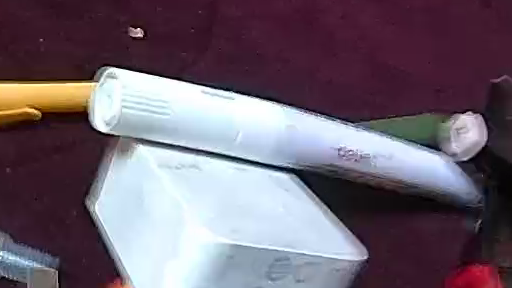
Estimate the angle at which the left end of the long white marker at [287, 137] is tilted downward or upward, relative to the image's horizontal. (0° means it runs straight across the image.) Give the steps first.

Ends: left [88, 99]; right [481, 188]
Result: upward by 13°

